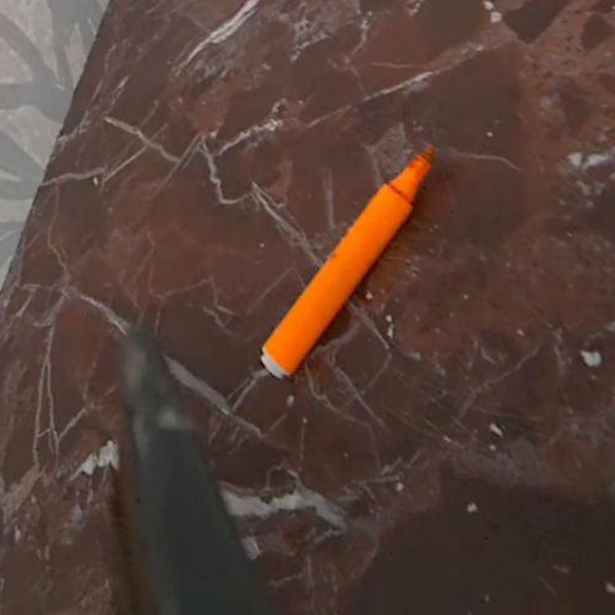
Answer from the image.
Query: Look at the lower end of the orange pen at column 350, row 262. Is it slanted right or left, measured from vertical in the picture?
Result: left
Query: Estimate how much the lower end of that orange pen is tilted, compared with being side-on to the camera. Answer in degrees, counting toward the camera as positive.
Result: -6
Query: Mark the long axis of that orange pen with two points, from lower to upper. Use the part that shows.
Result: column 269, row 373 and column 429, row 154
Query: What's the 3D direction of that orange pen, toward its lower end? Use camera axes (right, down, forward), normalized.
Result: x=-0.64, y=0.75, z=0.16
